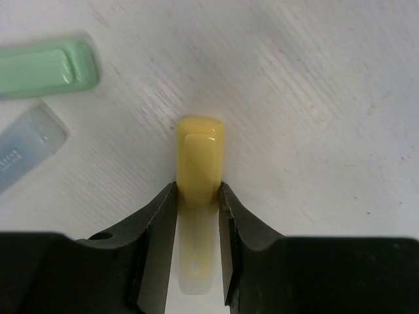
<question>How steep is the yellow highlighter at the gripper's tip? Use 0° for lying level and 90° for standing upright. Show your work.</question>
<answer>Ends: upper (x=200, y=117); lower (x=195, y=294)
Axis, lower to upper (right, down, forward): x=0.04, y=-0.90, z=-0.44
Up: x=-0.07, y=0.40, z=-0.91
Result: 2°</answer>
